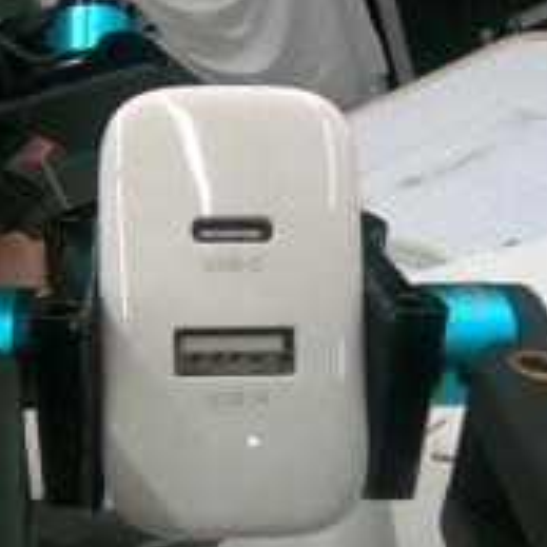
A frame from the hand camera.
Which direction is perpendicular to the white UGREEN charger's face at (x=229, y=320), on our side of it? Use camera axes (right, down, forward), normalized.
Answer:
[0.16, -0.17, -0.97]
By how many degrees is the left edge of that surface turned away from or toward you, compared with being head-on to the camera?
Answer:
6 degrees toward me
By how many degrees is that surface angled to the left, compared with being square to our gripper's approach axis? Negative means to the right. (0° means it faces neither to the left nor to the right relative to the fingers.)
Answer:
1
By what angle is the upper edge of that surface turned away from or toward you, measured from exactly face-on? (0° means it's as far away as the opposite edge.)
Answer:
6 degrees away from me
